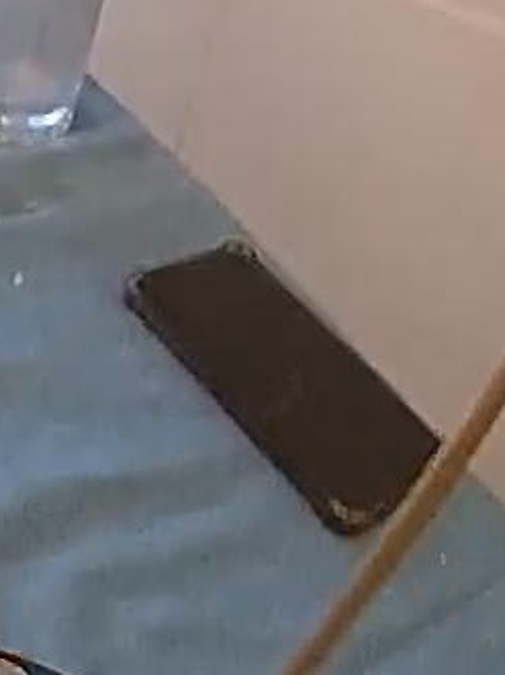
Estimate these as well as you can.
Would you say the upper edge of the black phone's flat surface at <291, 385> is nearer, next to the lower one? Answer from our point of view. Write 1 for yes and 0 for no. 0
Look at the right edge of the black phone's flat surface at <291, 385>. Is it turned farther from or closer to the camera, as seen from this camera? Farther from the camera.
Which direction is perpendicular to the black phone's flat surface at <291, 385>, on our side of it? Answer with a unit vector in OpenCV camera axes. (0.31, -0.73, -0.62)
